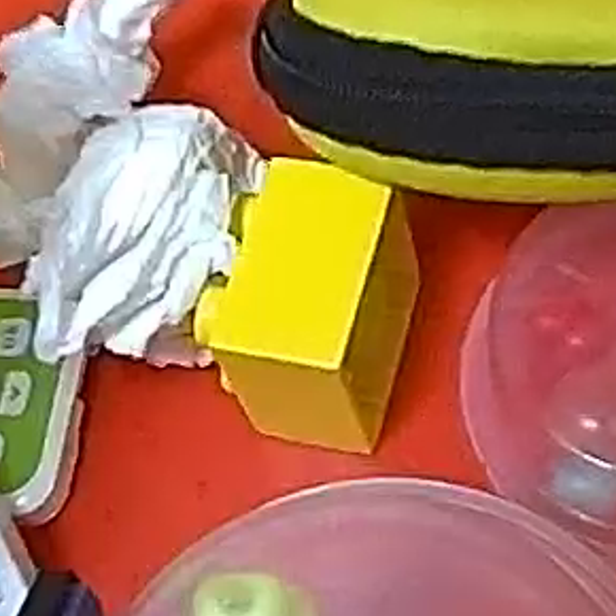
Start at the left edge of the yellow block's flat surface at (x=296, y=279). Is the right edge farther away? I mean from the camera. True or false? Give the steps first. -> Normal (right, down, forward): x=-0.21, y=-0.45, z=-0.87
Result: False.
